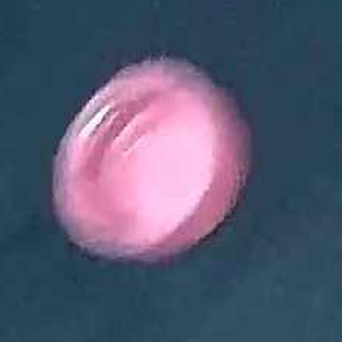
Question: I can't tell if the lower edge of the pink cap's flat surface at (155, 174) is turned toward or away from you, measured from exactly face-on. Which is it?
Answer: Toward.

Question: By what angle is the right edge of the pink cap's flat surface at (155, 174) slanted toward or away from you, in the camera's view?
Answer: Toward by 31 deg.

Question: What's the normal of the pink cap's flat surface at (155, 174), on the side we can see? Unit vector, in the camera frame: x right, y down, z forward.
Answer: (-0.49, -0.19, -0.85)

